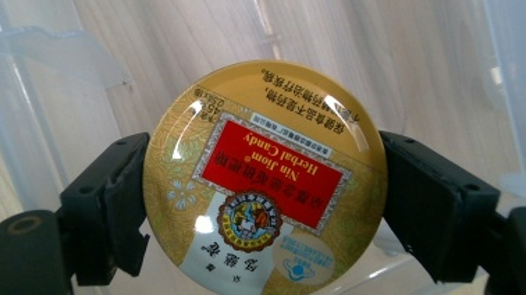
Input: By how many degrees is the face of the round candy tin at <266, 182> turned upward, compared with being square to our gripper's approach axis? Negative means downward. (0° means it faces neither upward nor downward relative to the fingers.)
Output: 14
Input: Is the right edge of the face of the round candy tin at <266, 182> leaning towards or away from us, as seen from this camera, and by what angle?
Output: away from us by 7 degrees
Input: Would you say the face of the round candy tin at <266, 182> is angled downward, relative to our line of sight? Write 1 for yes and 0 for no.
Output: 1
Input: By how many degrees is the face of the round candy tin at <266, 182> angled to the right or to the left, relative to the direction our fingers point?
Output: 0 degrees
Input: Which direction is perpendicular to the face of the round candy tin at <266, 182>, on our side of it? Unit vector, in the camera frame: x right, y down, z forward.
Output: (0.10, 0.11, -0.99)
